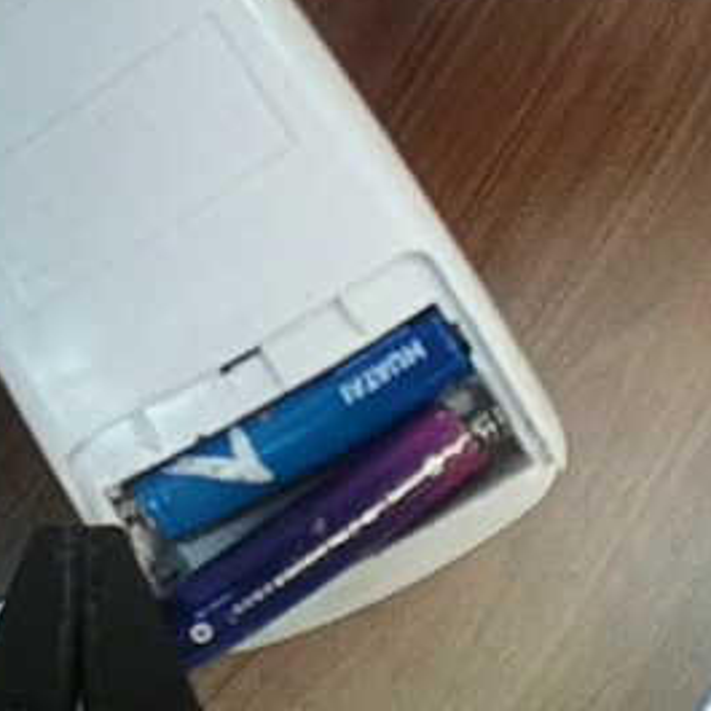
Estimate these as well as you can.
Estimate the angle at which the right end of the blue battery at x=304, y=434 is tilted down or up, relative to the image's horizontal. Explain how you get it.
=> Ends: right x=459, y=337; left x=144, y=522
Result: up by 30 degrees
